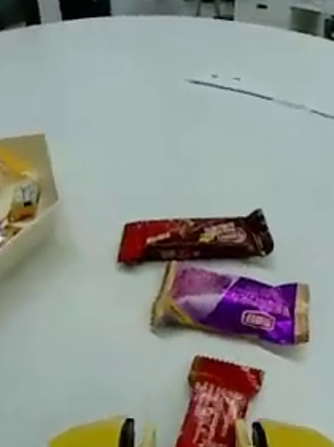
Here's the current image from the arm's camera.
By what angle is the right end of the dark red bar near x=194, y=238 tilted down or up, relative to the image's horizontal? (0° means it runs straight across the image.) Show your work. Ends: right x=272, y=237; left x=117, y=242
Result: 2° up.
